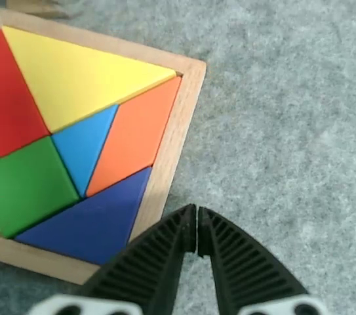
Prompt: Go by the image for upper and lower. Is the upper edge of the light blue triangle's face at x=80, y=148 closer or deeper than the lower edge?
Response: Deeper

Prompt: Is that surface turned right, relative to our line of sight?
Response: No

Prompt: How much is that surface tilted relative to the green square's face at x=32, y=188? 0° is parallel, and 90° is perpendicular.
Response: 3 degrees

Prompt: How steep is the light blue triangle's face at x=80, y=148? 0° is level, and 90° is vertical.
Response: 1 degree

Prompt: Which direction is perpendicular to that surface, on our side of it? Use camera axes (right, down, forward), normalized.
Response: (-0.08, -0.28, -0.96)

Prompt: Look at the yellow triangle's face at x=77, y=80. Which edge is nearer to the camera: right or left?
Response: The right edge

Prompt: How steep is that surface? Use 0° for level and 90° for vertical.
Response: 0 degrees

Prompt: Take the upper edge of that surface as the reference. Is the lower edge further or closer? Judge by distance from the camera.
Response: Closer

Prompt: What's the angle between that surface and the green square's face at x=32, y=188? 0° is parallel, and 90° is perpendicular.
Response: 2 degrees

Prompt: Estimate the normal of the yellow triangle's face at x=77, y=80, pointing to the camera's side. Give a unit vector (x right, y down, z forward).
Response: (-0.07, -0.26, -0.96)

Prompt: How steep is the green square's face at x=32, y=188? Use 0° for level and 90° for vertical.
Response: 2 degrees

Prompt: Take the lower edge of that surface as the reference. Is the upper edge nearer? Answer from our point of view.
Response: No

